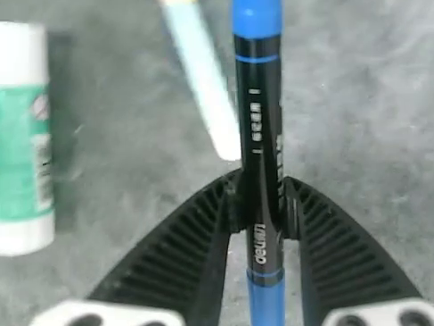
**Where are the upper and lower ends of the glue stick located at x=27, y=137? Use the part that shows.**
x=30, y=24 and x=26, y=253

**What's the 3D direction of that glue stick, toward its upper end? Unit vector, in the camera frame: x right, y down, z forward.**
x=0.02, y=-0.99, z=-0.13

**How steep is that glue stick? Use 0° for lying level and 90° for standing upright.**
3 degrees

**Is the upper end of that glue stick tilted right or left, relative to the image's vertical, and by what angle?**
right by 1 degree

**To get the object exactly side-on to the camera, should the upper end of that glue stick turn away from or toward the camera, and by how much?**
turn it away from the camera by 4 degrees

